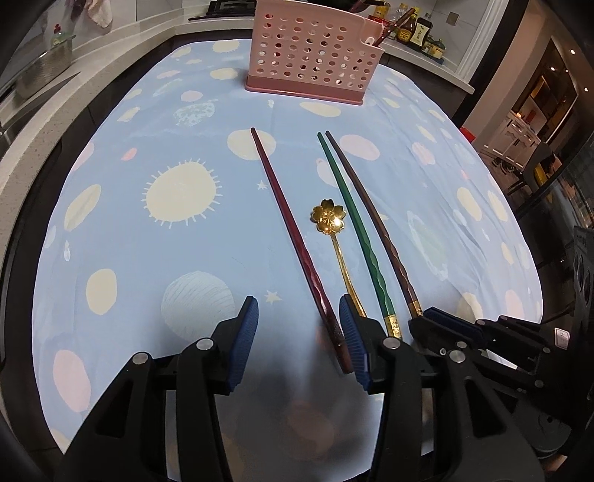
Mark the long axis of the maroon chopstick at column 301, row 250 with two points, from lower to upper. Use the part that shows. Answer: column 350, row 372 and column 251, row 128
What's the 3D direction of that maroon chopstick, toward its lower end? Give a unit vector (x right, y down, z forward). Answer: x=0.34, y=0.85, z=-0.39
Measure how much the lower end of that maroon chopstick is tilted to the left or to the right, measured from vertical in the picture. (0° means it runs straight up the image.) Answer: 22° right
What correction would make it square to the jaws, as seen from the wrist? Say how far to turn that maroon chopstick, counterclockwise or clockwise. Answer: turn it 26° CW
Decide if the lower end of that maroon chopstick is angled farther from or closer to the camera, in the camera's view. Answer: closer
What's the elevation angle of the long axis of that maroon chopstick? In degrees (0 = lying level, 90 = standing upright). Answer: 1°
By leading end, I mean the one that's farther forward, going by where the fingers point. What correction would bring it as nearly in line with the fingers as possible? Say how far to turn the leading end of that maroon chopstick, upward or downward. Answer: turn it 50° down
